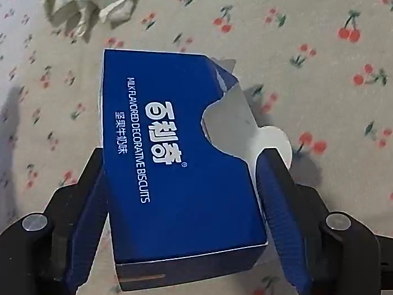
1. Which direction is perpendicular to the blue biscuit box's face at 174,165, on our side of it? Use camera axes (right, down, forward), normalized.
[0.17, -0.51, -0.84]
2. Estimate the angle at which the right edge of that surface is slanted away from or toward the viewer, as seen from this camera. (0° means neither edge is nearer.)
8 degrees away from the viewer
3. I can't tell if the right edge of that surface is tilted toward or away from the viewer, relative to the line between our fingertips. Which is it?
Away from the viewer
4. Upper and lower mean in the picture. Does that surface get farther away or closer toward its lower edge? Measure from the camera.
Closer
